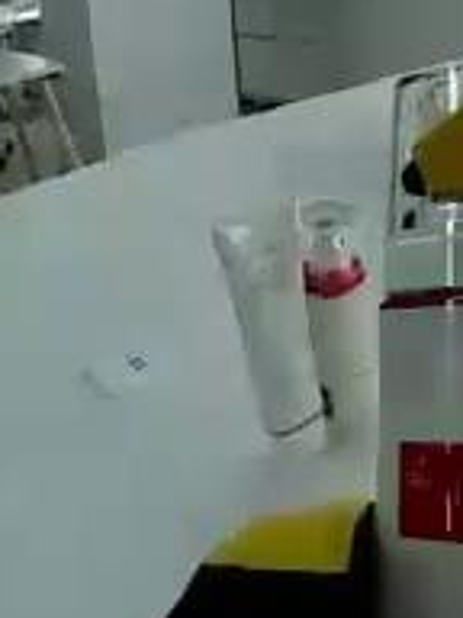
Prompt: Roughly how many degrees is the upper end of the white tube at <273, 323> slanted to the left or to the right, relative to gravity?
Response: to the left by 1°

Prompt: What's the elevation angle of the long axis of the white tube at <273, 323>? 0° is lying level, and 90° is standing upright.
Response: 87°

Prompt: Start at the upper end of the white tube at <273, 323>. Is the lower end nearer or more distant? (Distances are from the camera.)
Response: more distant

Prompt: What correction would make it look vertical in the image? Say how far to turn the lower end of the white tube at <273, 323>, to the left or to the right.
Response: turn it to the left by 11°

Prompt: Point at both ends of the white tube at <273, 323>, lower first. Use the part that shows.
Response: <296, 432> and <254, 212>

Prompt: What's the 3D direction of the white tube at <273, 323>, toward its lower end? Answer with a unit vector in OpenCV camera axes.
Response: (0.18, 0.88, 0.45)

